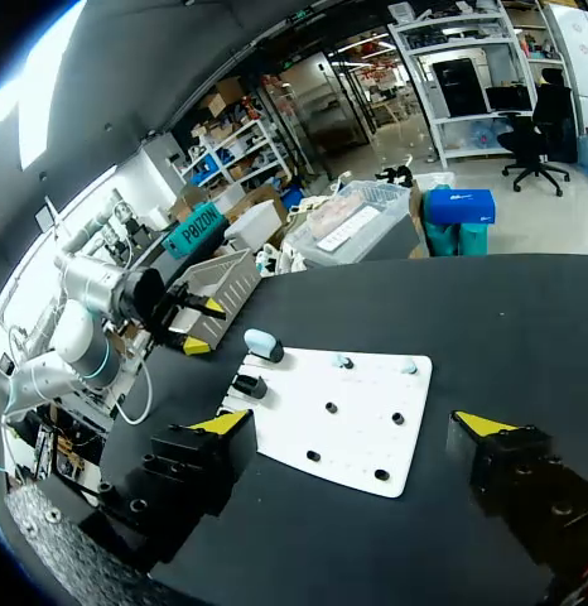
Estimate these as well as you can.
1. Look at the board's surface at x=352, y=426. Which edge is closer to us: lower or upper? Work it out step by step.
Normal (right, down, forward): [-0.51, -0.67, -0.54]
Result: Lower
